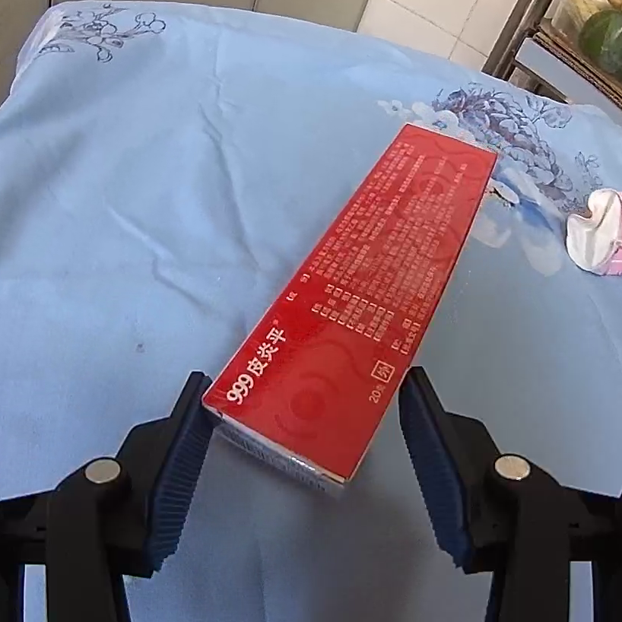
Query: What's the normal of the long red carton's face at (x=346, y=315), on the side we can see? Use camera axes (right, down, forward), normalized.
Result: x=0.06, y=-0.52, z=-0.85
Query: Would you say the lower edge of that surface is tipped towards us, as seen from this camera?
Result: Yes
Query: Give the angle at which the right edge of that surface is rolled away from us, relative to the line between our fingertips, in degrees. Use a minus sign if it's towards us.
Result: 3
